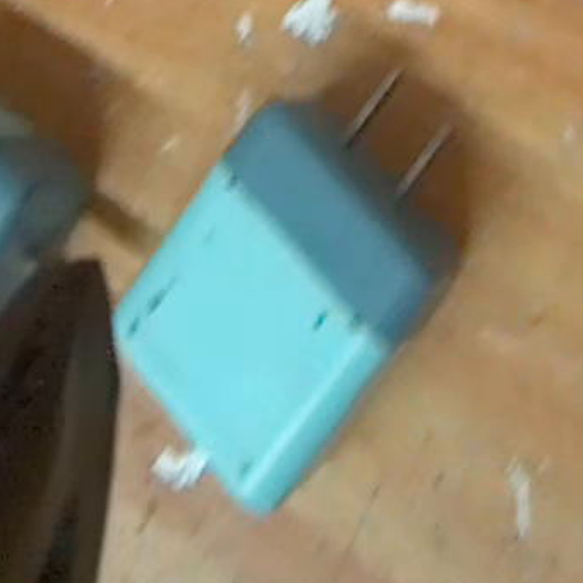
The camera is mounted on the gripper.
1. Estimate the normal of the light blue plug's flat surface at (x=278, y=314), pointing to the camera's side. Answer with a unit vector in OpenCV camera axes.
x=-0.34, y=0.09, z=-0.93
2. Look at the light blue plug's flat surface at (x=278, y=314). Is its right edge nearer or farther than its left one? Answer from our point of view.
nearer
